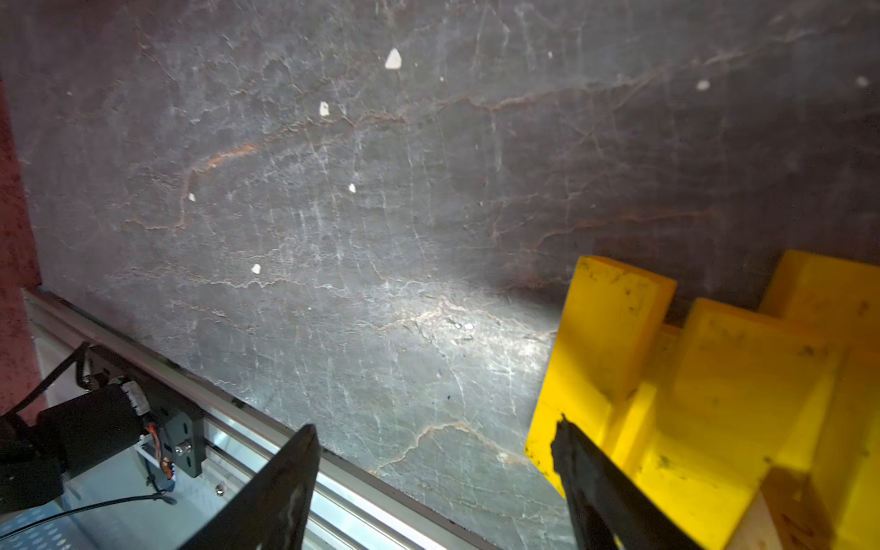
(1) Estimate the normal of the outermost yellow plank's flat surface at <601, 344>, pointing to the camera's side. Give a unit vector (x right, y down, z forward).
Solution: [-0.85, -0.03, -0.53]
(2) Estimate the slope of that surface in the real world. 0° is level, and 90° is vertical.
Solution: 36°.
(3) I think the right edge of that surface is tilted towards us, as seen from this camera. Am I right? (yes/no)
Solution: Yes.
